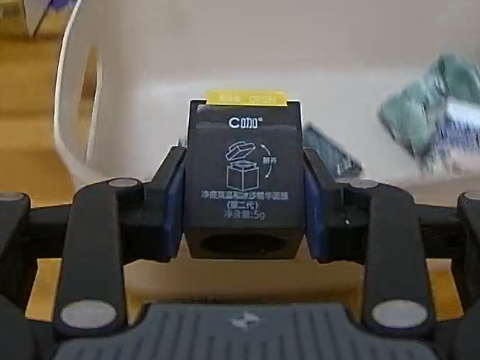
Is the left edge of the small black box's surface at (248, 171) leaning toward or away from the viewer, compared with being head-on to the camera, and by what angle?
1° toward
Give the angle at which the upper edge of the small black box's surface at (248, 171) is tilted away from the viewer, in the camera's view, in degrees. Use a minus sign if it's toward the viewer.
22
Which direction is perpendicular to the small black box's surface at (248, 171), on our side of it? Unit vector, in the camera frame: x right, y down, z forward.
x=0.00, y=-0.36, z=-0.93
